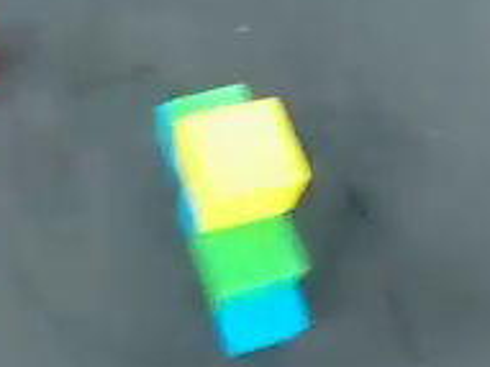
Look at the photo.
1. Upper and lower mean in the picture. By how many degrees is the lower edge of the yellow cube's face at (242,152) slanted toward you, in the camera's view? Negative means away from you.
27
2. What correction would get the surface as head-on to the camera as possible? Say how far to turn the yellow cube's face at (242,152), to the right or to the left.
turn it to the left by 6 degrees
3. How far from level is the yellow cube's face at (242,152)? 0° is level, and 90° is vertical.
1 degree
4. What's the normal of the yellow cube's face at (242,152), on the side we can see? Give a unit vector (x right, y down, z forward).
x=0.11, y=-0.40, z=-0.91
